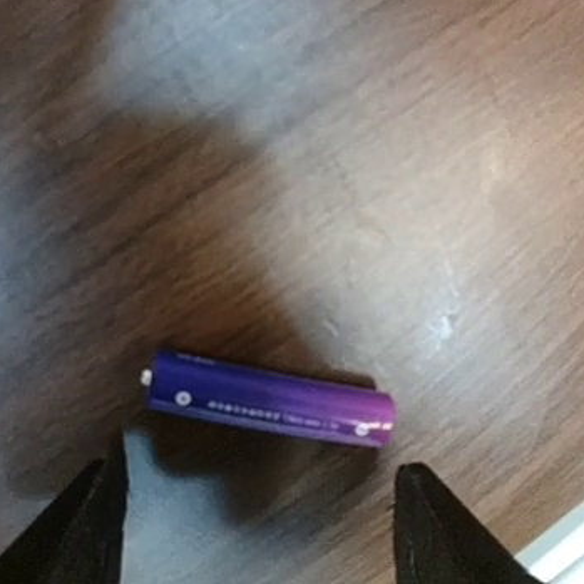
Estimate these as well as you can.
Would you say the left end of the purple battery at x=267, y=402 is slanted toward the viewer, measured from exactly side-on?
Yes.

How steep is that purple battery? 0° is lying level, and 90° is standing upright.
1 degree.

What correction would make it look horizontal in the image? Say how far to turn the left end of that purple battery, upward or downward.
Turn it downward by 11 degrees.

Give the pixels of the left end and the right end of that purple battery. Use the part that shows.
x=143, y=375 and x=393, y=422

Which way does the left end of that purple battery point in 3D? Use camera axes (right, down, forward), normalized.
x=-0.95, y=-0.22, z=-0.23

